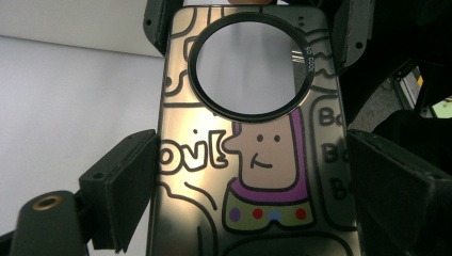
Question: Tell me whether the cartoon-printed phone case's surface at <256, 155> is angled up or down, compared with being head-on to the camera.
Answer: up

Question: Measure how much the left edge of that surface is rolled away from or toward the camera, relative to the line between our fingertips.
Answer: 2 degrees away from the camera

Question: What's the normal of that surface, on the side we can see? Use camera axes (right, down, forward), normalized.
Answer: [-0.03, -0.36, -0.93]

